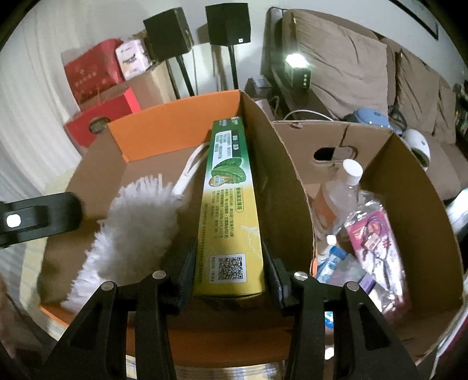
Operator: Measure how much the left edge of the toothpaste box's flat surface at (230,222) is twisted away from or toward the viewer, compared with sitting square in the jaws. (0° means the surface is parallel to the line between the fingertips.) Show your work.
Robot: Normal (right, down, forward): x=-0.14, y=-0.69, z=-0.71
Line between the fingertips: x=1.00, y=0.00, z=0.03
Result: away from the viewer by 10 degrees
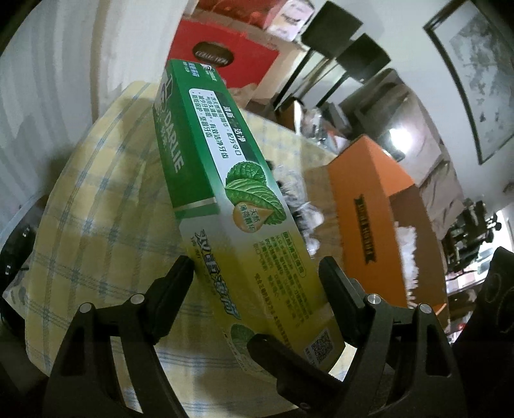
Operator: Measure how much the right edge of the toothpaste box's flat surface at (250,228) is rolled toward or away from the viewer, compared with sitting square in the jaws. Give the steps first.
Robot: Normal (right, down, forward): x=0.51, y=-0.40, z=-0.76
Line between the fingertips: x=1.00, y=0.01, z=0.02
Result: away from the viewer by 29 degrees
